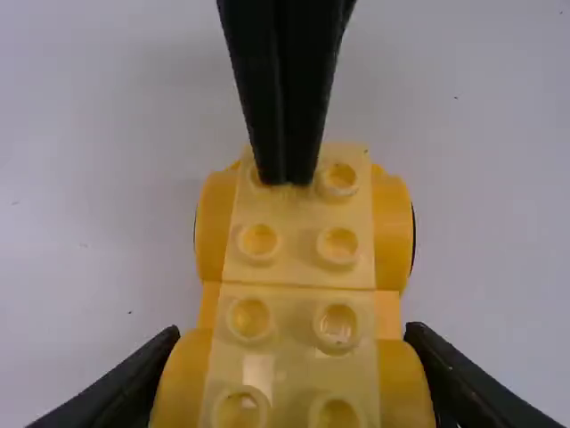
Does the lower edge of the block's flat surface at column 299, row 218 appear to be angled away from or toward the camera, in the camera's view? Toward
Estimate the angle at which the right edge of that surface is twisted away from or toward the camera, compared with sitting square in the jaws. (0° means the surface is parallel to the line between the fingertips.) 3° toward
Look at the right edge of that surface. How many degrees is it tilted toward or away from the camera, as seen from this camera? 2° toward
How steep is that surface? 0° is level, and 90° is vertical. 5°
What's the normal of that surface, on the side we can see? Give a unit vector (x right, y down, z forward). (-0.07, -0.41, -0.91)
